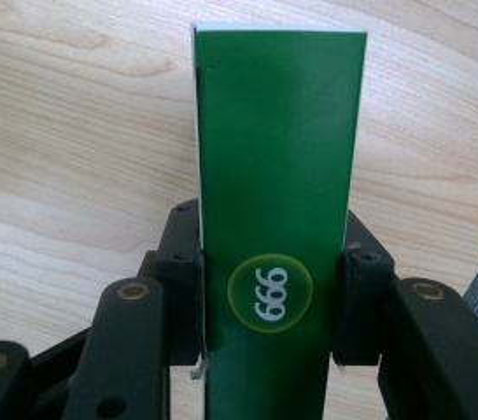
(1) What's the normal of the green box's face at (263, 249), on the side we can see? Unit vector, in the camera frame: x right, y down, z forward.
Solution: [0.04, 0.30, -0.95]
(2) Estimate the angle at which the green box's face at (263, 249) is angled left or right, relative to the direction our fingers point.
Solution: 0°
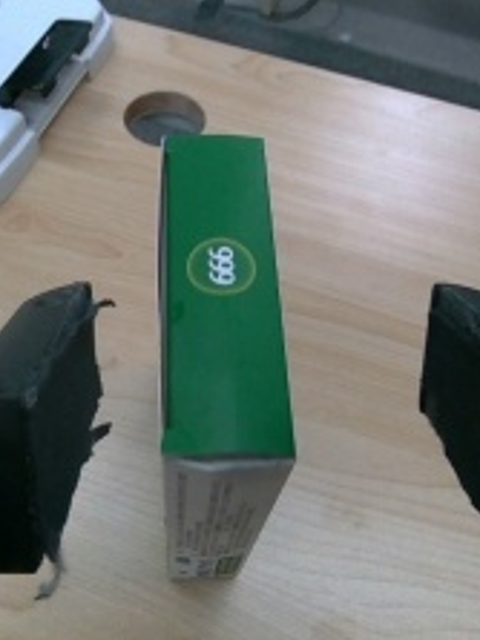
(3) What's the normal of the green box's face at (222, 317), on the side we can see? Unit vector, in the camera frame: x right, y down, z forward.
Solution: [0.09, -0.51, -0.86]
